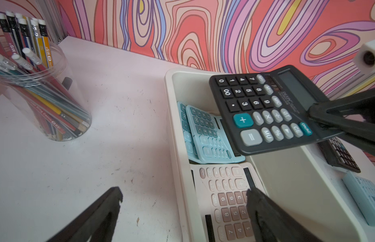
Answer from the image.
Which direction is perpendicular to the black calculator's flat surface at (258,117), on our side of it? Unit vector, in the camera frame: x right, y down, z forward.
[0.11, -0.52, -0.85]

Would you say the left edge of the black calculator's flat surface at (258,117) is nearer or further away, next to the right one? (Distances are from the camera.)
nearer

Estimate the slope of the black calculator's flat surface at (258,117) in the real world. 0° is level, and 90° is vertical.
11°

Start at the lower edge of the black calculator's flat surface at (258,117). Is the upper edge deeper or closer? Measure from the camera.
deeper

